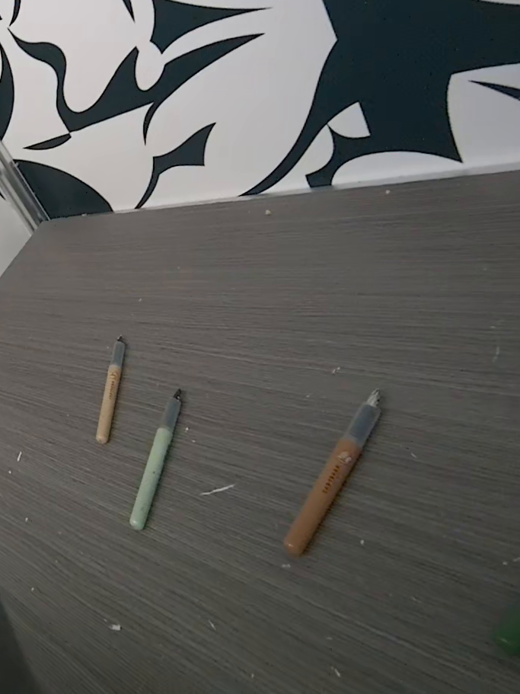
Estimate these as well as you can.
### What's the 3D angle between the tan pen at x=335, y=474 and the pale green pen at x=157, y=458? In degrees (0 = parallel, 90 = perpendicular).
16°

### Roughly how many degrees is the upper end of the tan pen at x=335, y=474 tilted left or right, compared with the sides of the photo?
29° right

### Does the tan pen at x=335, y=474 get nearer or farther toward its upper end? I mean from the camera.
farther

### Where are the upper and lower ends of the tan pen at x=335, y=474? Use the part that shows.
x=380, y=393 and x=290, y=554

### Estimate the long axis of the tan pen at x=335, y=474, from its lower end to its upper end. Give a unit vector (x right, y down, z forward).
[0.45, -0.73, 0.52]

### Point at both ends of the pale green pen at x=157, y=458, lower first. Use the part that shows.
x=134, y=529 and x=179, y=390

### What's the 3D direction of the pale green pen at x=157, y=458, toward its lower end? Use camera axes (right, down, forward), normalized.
[-0.19, 0.74, -0.64]

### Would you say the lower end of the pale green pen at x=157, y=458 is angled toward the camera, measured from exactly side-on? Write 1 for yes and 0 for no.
1

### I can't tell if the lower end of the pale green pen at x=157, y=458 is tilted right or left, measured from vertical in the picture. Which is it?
left

